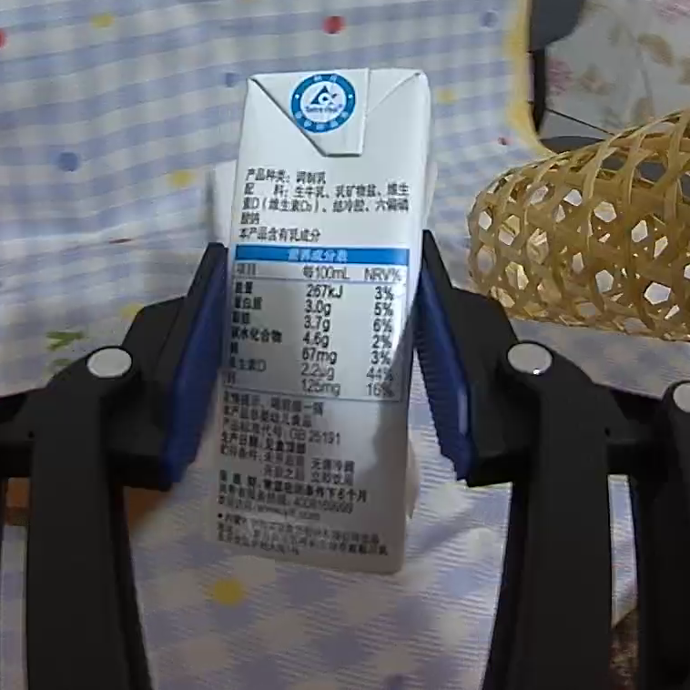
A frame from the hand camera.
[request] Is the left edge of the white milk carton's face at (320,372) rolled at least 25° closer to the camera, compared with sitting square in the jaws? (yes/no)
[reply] No.
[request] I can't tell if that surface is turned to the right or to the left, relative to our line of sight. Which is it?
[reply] Left.
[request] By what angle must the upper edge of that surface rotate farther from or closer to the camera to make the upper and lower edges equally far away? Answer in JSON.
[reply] {"turn": "farther", "degrees": 8}
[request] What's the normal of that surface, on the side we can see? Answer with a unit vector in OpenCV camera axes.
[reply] x=-0.19, y=0.09, z=-0.98
